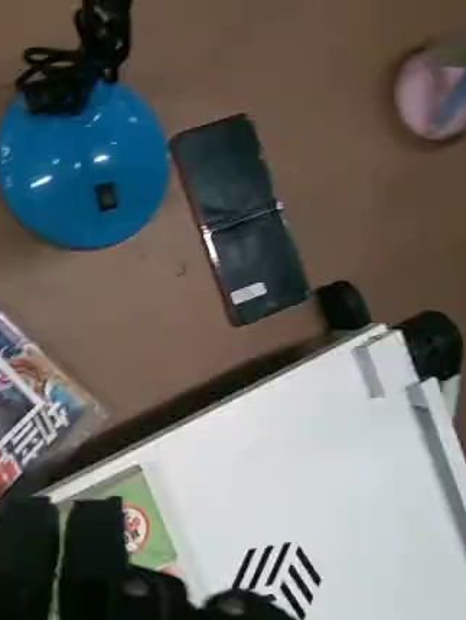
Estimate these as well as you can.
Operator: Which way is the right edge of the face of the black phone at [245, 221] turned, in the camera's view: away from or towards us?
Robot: Away
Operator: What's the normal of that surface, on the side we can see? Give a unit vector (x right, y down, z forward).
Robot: [0.41, -0.04, -0.91]
